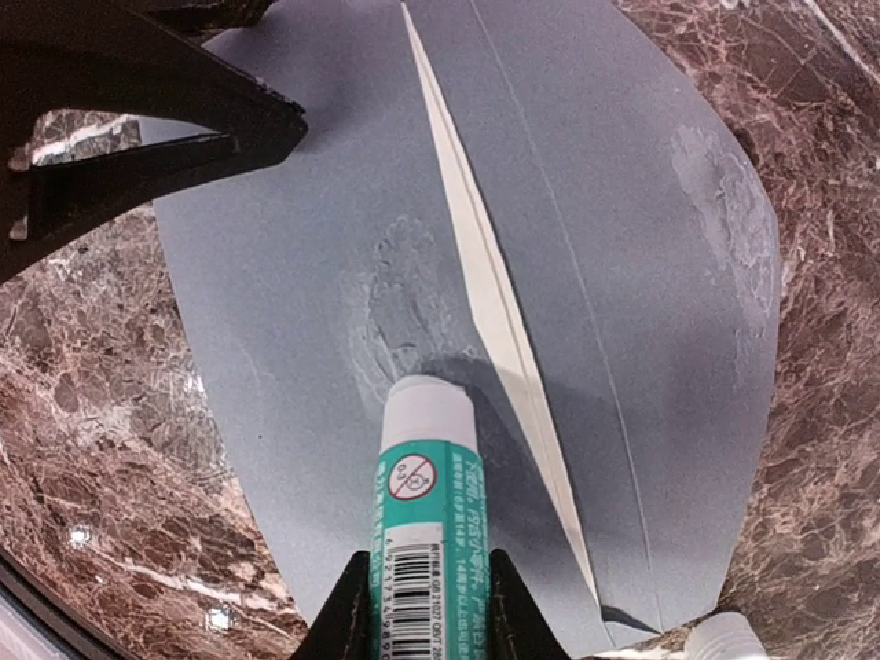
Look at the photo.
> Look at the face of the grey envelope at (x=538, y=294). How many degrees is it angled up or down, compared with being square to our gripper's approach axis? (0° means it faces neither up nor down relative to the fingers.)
Up by 19°.
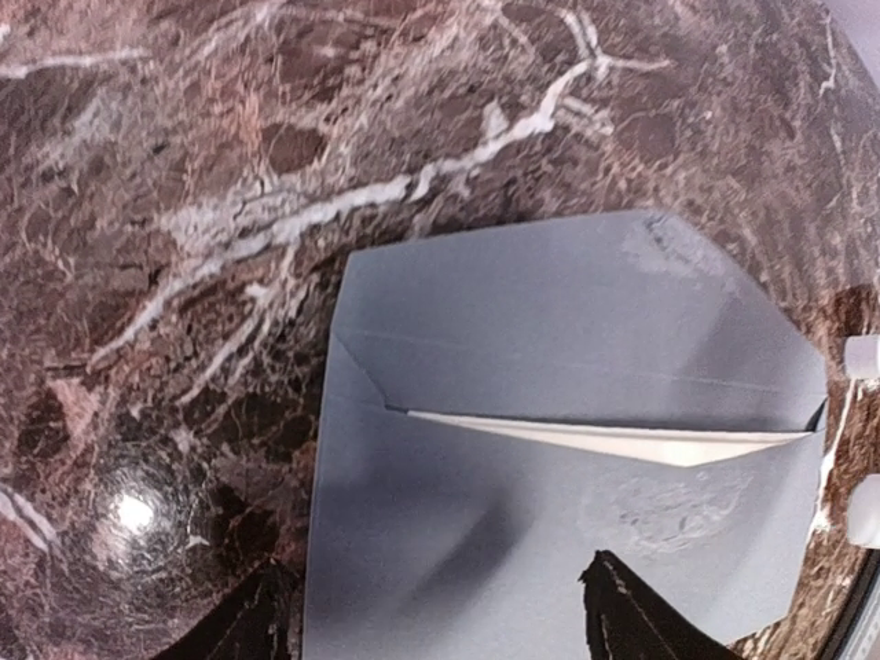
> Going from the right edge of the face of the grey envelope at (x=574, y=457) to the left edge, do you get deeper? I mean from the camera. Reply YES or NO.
NO
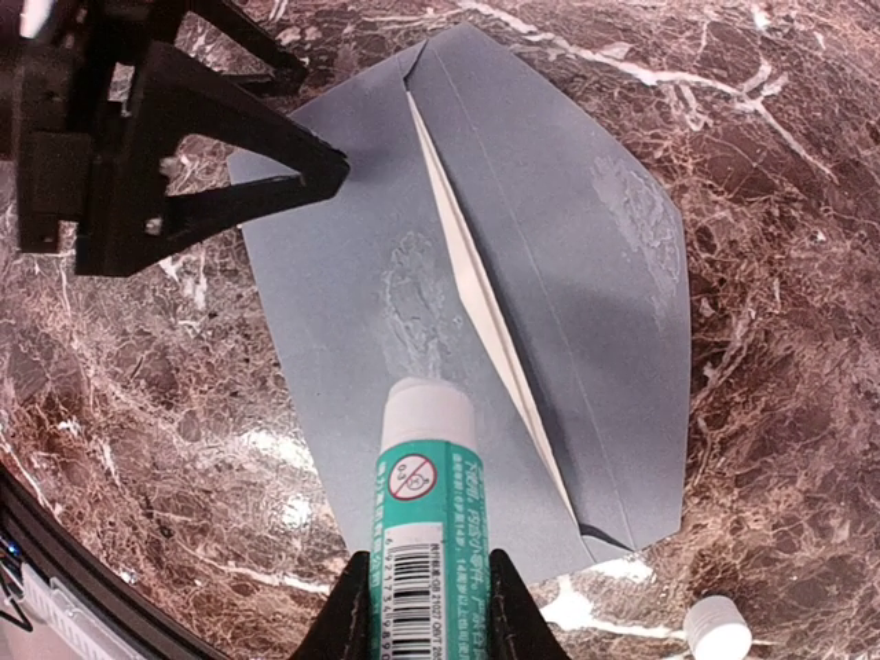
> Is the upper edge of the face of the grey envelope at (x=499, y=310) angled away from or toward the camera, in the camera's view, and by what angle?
Away by 4°.
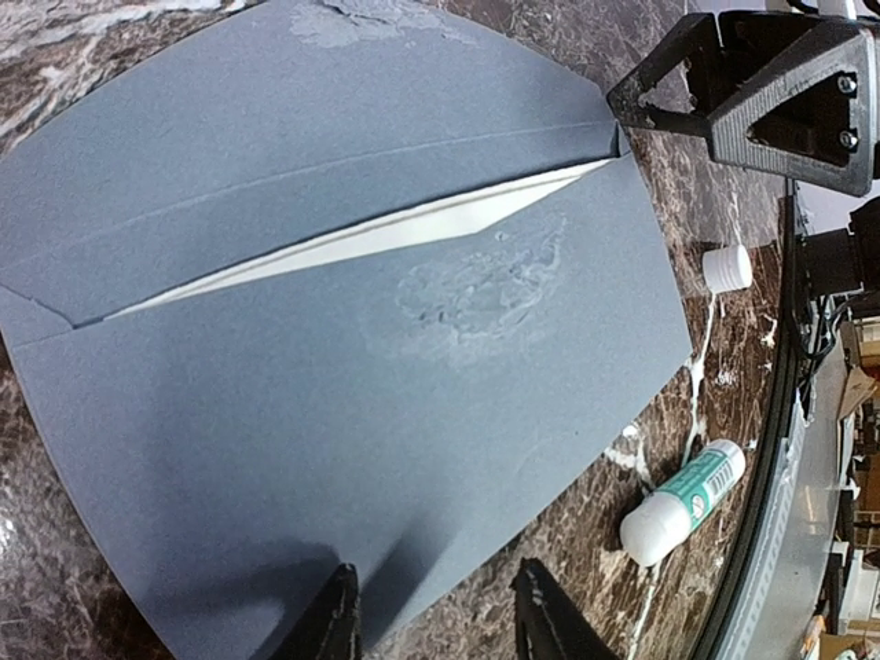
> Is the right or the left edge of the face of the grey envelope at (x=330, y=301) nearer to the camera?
Left.
